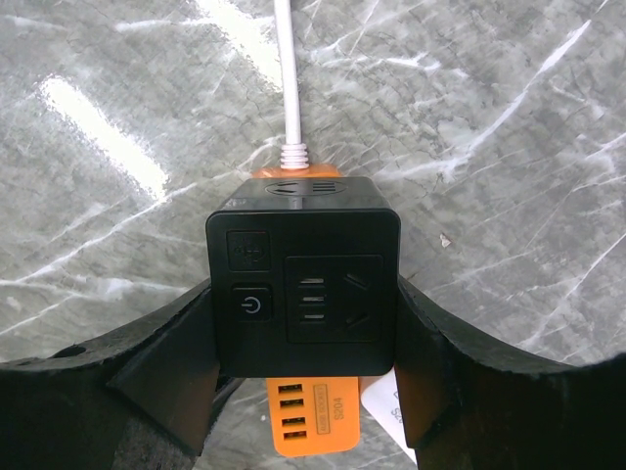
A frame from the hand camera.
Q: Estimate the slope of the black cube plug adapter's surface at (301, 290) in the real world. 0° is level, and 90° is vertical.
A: 6°.
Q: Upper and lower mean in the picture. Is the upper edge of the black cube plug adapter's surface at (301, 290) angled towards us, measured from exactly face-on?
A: Yes.
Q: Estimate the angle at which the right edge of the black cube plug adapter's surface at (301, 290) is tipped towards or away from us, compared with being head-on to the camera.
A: 3° towards us.
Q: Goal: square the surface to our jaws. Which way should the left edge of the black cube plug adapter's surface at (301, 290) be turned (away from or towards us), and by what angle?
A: 0°.
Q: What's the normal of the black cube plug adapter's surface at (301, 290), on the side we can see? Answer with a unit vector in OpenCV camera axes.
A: (-0.02, 0.24, -0.97)
